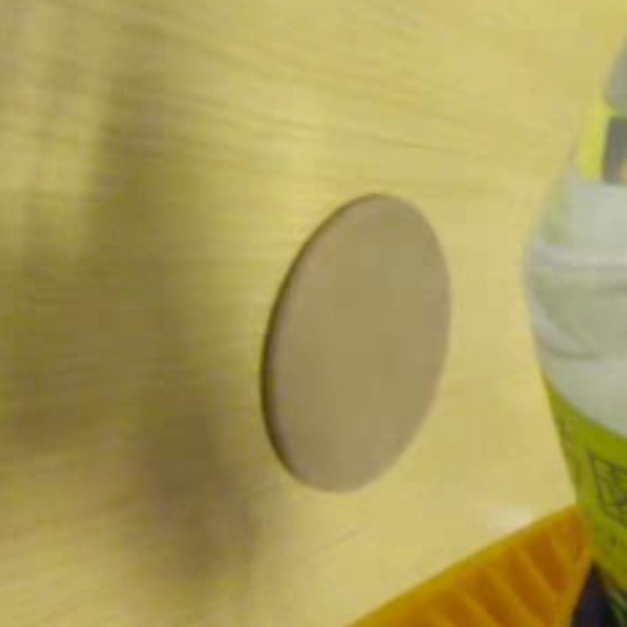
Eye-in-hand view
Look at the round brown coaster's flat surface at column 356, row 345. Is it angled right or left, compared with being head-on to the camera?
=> right
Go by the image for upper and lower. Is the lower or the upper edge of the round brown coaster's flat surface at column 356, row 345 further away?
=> lower
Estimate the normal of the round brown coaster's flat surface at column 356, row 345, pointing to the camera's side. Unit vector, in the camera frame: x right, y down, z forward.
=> (0.80, 0.25, -0.55)
